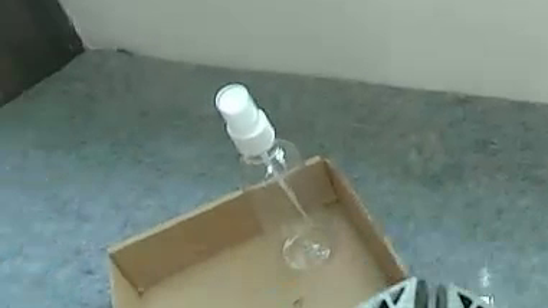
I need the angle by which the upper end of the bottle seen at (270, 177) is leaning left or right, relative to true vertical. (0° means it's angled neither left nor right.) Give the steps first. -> Ends: upper (232, 83); lower (306, 269)
Axis, lower to upper (right, down, forward): (-0.26, -0.73, -0.63)
Up: (-0.32, -0.75, -0.58)
Result: 3° right
